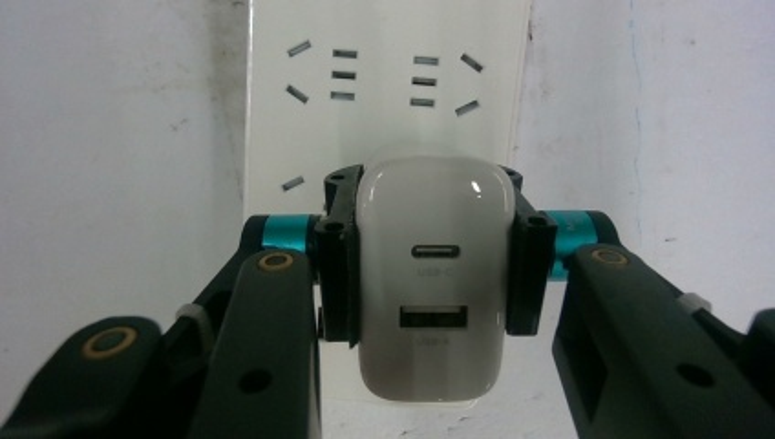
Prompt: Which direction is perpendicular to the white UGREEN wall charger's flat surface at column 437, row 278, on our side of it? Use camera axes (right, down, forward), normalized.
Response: x=-0.02, y=0.19, z=-0.98

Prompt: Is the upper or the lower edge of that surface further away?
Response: lower

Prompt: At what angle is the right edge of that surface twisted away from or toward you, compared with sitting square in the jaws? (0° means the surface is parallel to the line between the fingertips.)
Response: 2 degrees toward

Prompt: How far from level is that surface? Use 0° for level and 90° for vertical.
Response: 2 degrees

